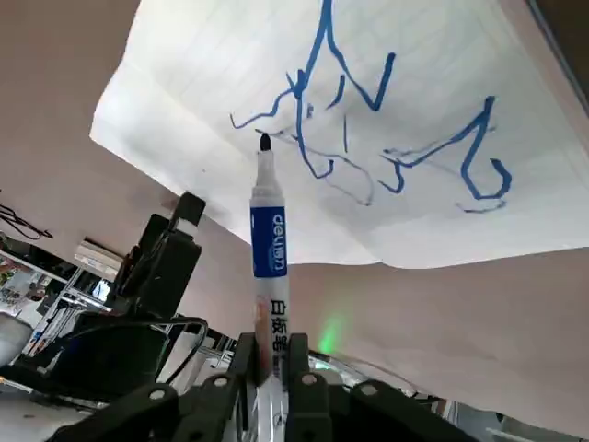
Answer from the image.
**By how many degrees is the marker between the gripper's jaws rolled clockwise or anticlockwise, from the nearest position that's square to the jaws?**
Anticlockwise by 2 degrees.

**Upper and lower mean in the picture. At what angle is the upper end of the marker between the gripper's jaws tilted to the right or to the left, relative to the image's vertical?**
To the left by 2 degrees.

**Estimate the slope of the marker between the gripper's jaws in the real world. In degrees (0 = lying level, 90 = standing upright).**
55 degrees.

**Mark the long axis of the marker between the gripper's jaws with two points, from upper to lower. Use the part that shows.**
(264, 133) and (277, 441)

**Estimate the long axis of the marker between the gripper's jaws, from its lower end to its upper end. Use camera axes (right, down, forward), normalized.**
[-0.04, -1.00, -0.01]

